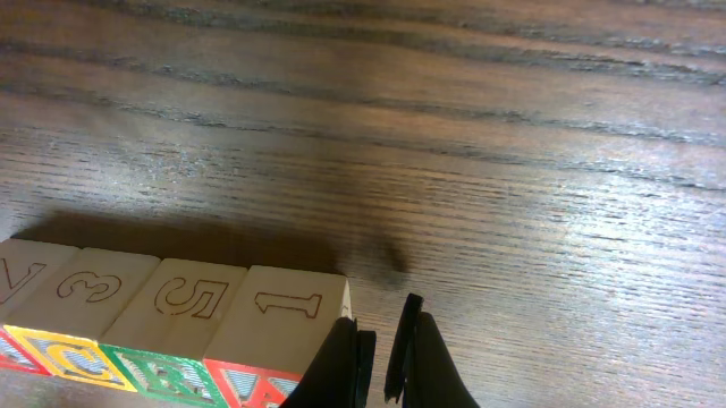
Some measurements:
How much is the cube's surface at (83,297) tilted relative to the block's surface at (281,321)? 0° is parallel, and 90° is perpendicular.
1 degree.
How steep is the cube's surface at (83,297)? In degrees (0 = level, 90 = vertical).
87 degrees.
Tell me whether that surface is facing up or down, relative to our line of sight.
Up.
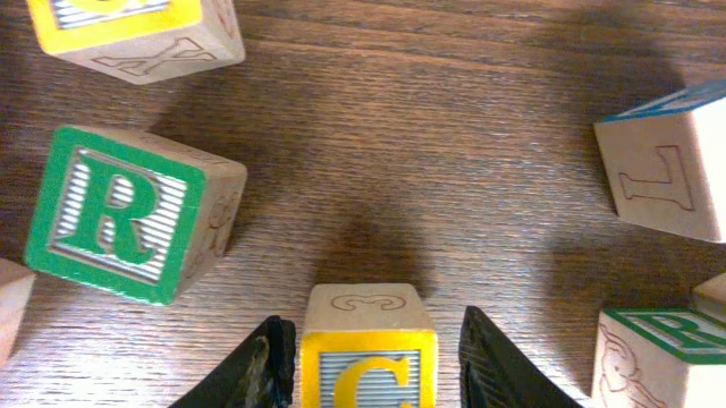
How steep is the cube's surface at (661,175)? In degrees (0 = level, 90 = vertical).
90 degrees.
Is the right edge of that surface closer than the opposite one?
Yes.
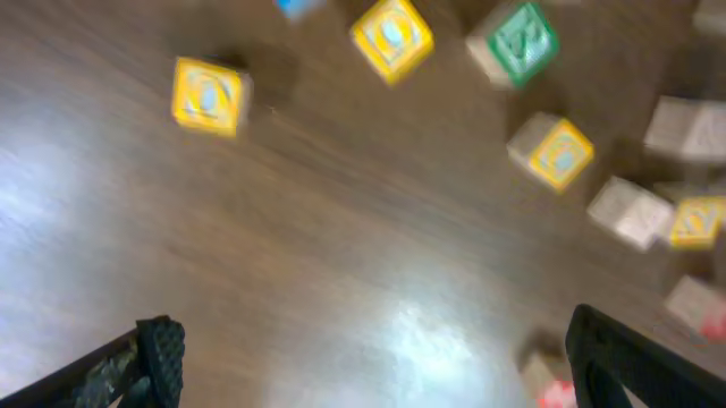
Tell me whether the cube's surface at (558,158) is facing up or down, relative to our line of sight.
Down.
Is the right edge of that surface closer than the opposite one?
No.
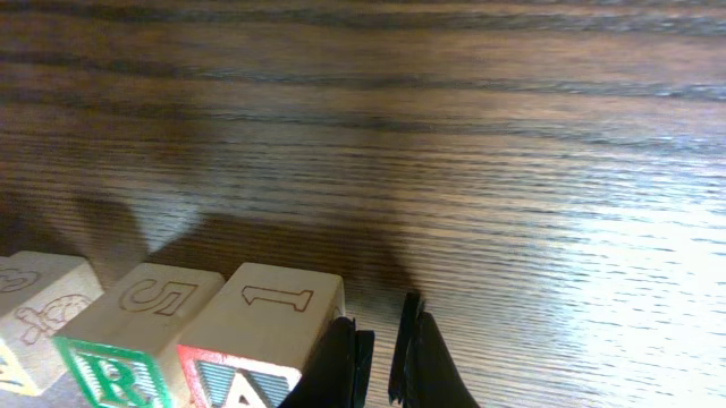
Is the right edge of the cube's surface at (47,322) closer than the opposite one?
No.
